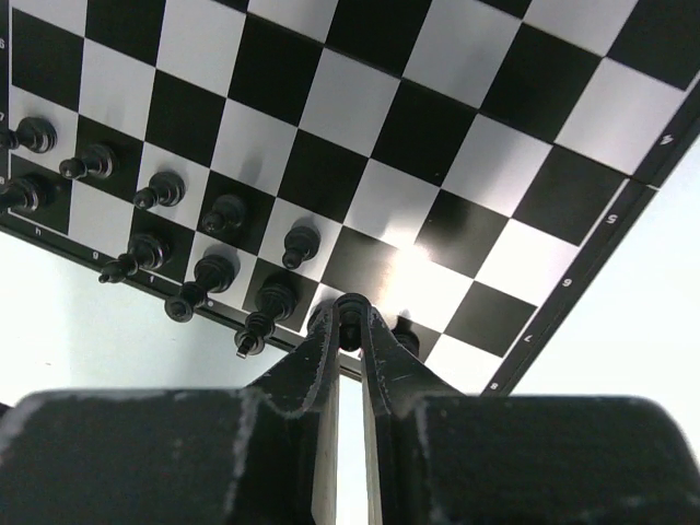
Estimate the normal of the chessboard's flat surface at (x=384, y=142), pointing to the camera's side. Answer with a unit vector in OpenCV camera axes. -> x=-0.16, y=0.41, z=-0.90
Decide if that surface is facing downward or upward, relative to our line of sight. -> Down.
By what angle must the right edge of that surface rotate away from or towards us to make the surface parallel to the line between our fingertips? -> Turn it away from us by 8 deg.
